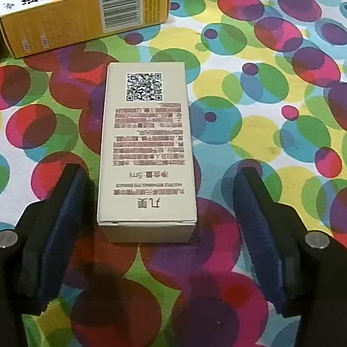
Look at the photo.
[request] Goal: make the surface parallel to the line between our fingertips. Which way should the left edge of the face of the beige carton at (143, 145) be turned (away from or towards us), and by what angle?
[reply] Turn it towards us by 2°
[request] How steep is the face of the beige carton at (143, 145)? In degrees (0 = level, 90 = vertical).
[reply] 3°
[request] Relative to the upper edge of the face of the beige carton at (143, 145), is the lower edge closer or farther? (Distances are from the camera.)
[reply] Closer
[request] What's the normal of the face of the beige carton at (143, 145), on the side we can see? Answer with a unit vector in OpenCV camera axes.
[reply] x=0.01, y=-0.42, z=-0.91
